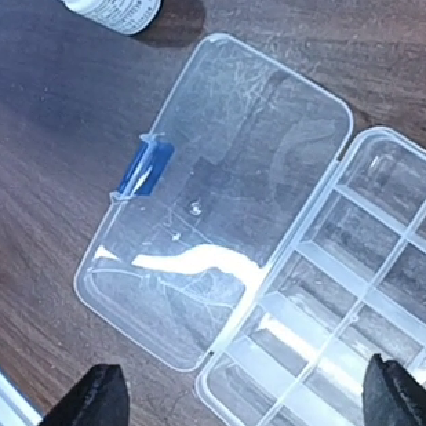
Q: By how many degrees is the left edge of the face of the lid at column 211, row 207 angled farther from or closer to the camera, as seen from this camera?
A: farther by 33°
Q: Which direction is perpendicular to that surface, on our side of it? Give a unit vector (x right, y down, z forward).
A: (-0.54, 0.00, -0.84)
